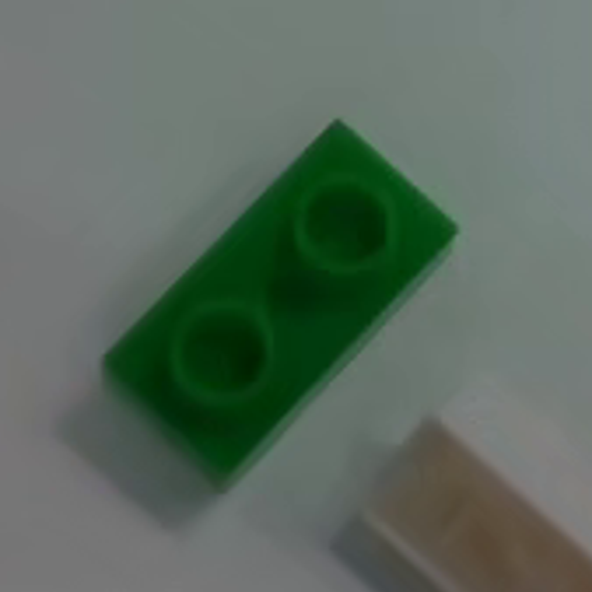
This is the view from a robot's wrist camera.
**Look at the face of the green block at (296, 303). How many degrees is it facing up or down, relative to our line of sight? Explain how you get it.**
Normal (right, down, forward): x=-0.01, y=-0.19, z=-0.98
Result: up by 11°

